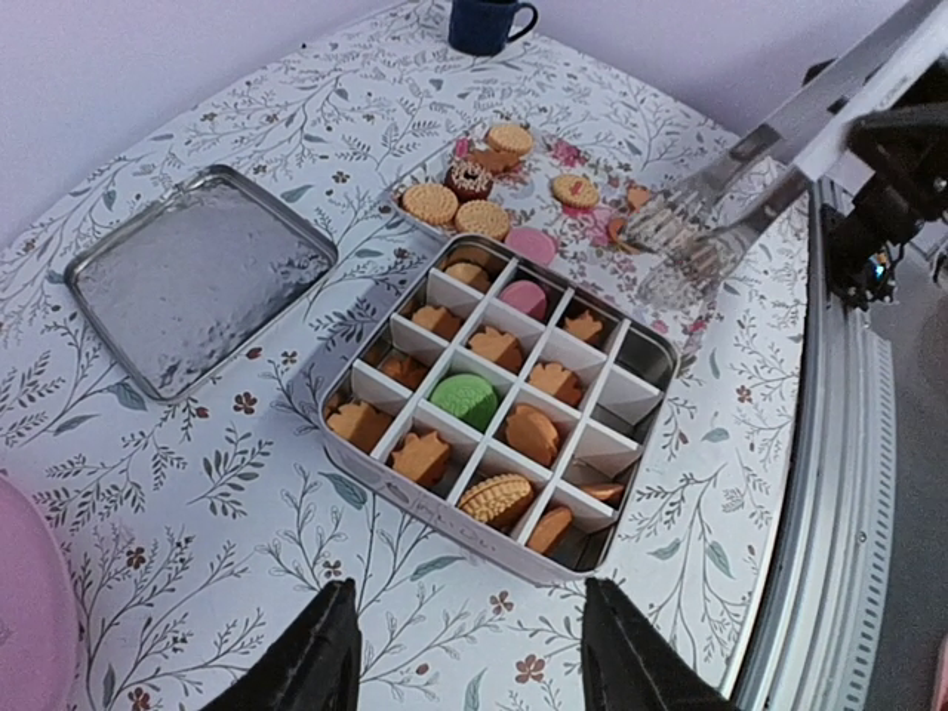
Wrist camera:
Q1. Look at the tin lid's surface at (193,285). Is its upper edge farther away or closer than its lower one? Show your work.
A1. Normal (right, down, forward): (0.18, -0.49, -0.85)
Result: farther away

